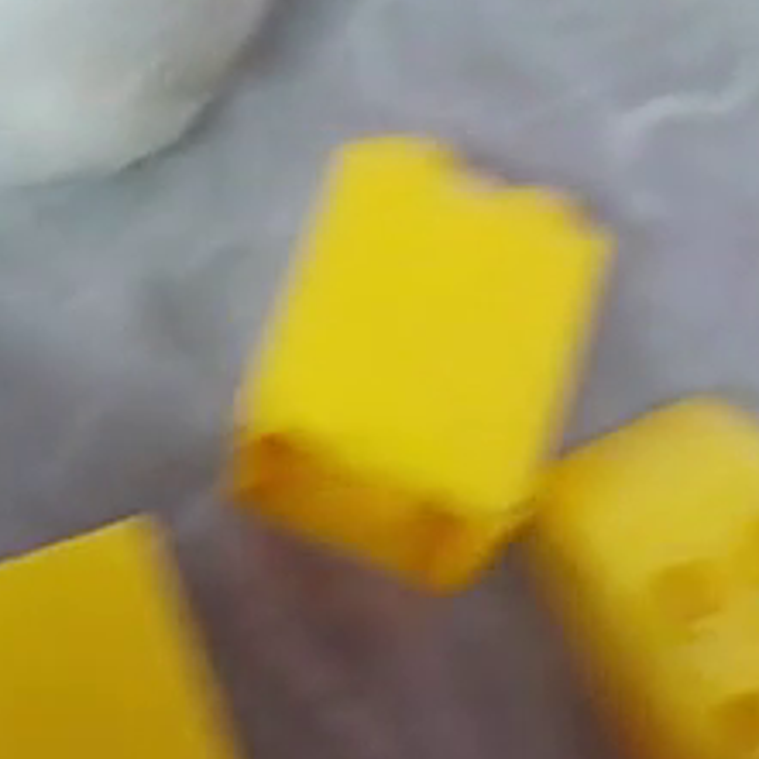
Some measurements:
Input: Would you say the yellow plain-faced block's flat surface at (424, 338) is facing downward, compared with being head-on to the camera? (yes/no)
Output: no
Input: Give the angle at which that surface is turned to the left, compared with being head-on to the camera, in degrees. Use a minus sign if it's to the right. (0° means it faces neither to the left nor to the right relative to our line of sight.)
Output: -11
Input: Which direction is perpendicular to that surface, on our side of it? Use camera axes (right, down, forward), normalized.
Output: [0.15, -0.36, -0.92]
